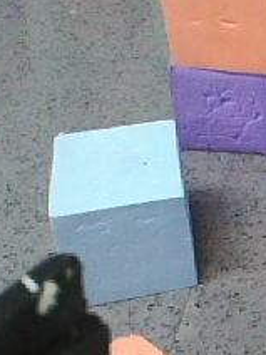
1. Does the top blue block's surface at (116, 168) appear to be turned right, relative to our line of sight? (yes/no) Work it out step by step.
Normal (right, down, forward): [-0.16, -0.74, -0.65]
Result: no
